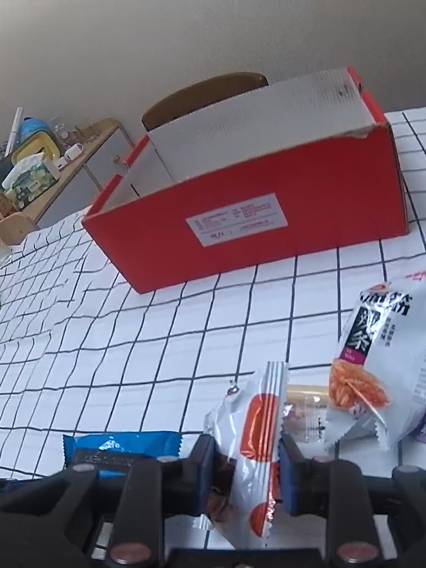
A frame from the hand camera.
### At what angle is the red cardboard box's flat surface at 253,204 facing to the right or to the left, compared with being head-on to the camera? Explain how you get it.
Normal (right, down, forward): (-0.13, 0.74, -0.66)
Result: to the left by 5°

